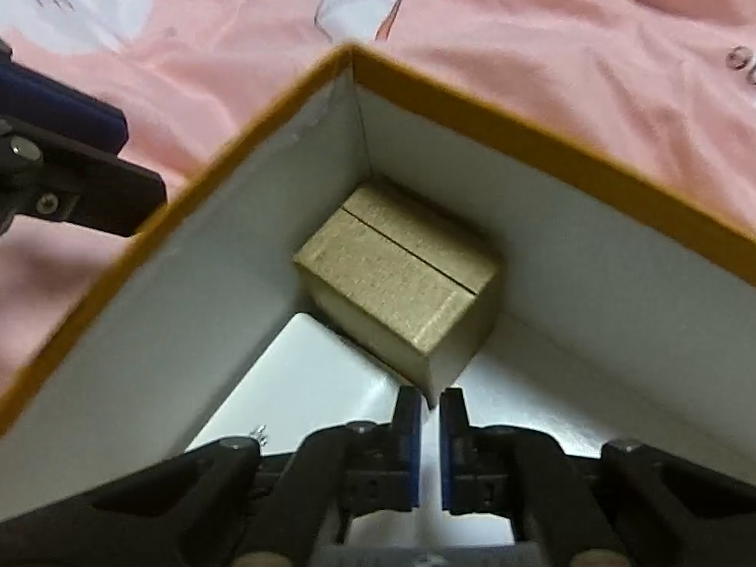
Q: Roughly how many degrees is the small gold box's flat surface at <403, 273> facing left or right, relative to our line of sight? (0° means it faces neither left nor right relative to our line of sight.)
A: left by 6 degrees
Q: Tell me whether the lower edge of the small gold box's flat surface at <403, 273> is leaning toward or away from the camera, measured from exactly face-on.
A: toward
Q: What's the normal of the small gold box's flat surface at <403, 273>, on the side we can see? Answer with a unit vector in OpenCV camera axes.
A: x=-0.13, y=-0.43, z=-0.89
